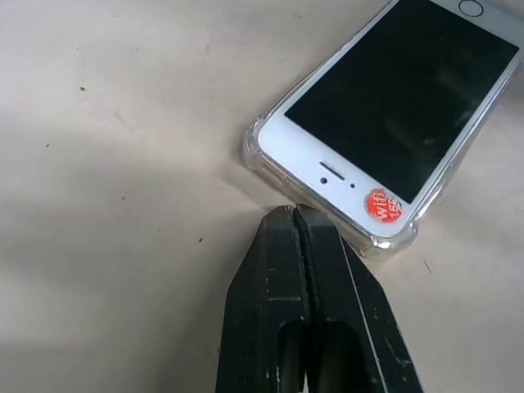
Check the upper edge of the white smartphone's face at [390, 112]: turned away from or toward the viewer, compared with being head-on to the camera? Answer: Away
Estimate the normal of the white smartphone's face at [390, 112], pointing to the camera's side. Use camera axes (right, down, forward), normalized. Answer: (0.07, -0.40, -0.92)
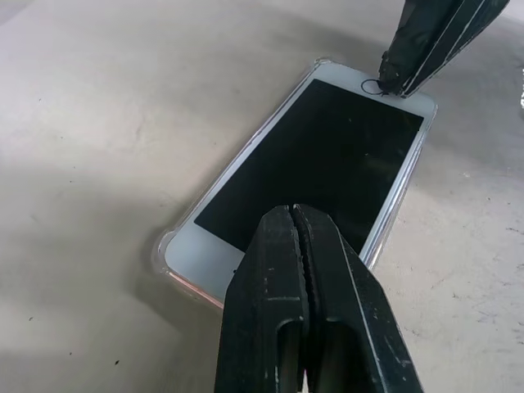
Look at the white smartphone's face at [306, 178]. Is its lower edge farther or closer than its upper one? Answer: Closer
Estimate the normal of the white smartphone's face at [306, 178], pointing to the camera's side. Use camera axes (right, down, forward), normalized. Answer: (0.04, -0.53, -0.84)
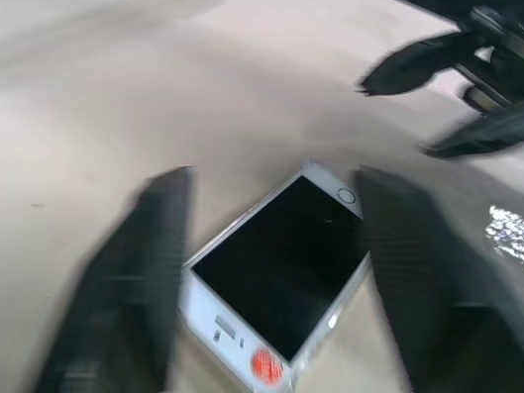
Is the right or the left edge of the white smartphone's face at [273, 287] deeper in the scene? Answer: Right
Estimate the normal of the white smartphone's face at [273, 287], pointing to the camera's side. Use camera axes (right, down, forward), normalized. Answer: (0.26, -0.66, -0.70)
